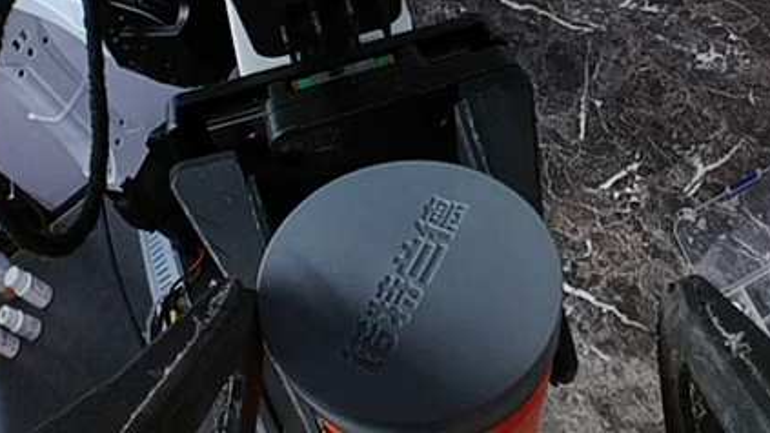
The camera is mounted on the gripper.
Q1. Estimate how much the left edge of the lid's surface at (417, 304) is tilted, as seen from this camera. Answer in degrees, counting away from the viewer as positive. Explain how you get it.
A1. Normal (right, down, forward): (-0.15, -0.60, -0.78)
Result: 8

